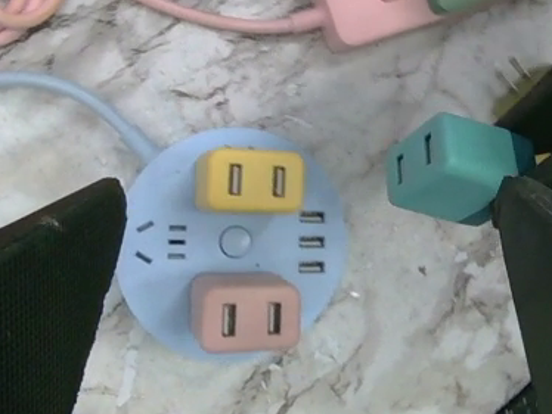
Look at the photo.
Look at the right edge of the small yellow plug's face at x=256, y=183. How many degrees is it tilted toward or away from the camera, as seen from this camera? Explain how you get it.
Normal (right, down, forward): (0.22, 0.00, -0.98)
Result: 11° away from the camera
